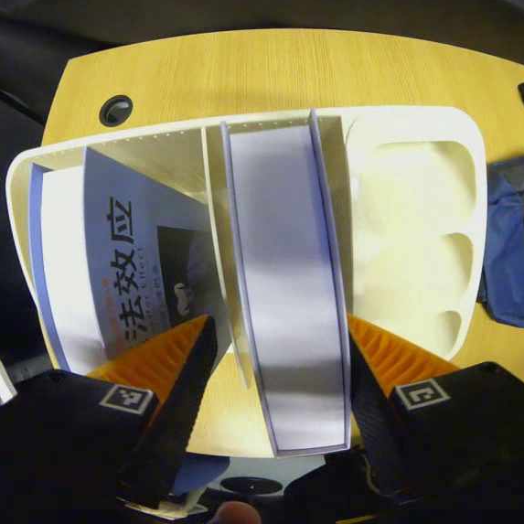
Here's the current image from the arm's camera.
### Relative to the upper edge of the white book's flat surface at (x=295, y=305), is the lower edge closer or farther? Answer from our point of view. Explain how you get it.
Normal (right, down, forward): [-0.09, 0.10, -0.99]
Result: farther

